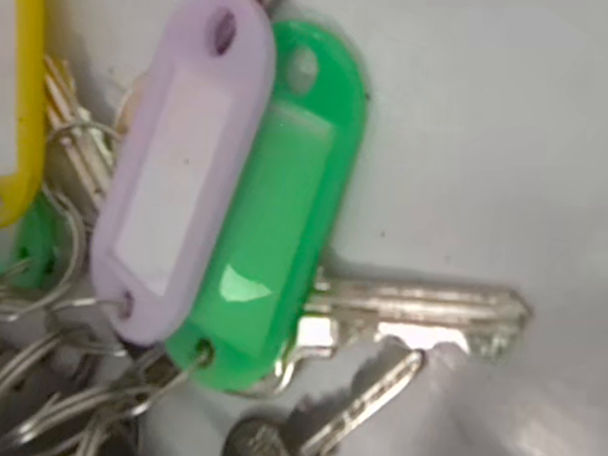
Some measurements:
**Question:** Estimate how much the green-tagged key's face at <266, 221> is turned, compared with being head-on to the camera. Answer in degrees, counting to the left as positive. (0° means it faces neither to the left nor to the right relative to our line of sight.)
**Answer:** 35

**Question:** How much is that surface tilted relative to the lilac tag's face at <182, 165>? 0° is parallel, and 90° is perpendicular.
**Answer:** 2 degrees

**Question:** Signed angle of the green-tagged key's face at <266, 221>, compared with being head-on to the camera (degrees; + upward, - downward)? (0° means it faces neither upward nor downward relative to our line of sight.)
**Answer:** -8

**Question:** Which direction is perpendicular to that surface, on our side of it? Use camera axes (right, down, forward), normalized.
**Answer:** (-0.53, 0.13, -0.84)

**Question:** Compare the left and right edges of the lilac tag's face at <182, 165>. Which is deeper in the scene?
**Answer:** left

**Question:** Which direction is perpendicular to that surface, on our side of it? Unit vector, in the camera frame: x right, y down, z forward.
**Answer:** (-0.56, 0.14, -0.82)

